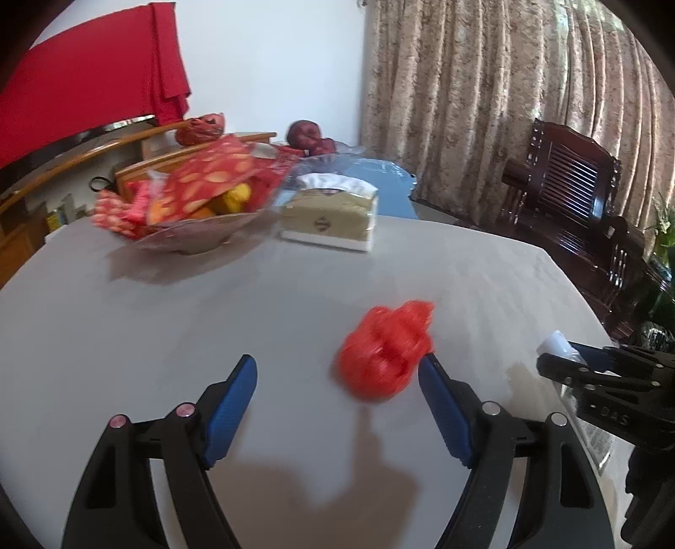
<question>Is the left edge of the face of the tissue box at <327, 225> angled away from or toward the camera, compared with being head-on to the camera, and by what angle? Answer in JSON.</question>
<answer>{"direction": "away", "degrees": 15}</answer>
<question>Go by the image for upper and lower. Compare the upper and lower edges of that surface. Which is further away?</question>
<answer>The lower edge</answer>
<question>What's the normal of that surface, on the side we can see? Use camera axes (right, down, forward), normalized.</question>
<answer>x=-0.22, y=0.42, z=-0.88</answer>
